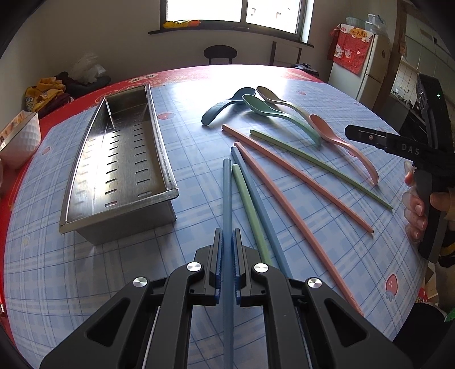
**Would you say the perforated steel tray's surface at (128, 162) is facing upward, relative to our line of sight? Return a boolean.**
true

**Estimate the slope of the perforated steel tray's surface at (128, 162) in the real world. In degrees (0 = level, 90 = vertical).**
0 deg

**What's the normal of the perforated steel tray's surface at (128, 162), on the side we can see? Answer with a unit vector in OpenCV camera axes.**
[0.06, -0.65, -0.76]

